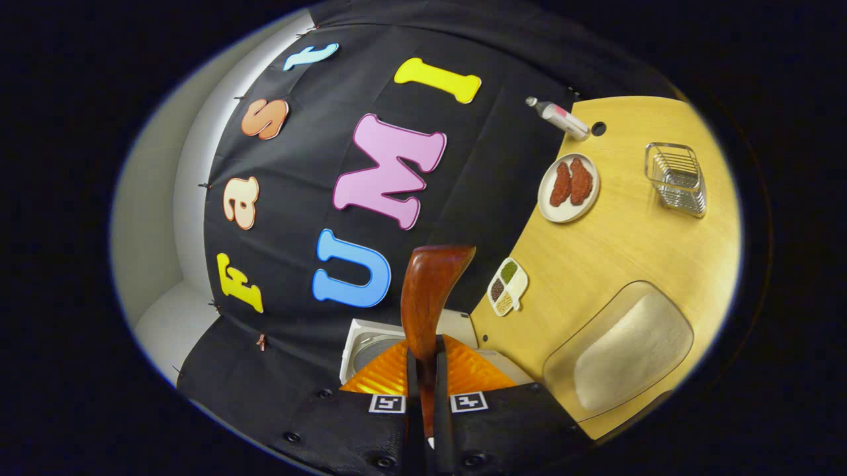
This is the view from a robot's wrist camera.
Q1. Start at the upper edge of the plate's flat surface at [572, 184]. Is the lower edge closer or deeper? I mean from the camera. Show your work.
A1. Normal (right, down, forward): (-0.96, -0.19, -0.20)
Result: Closer

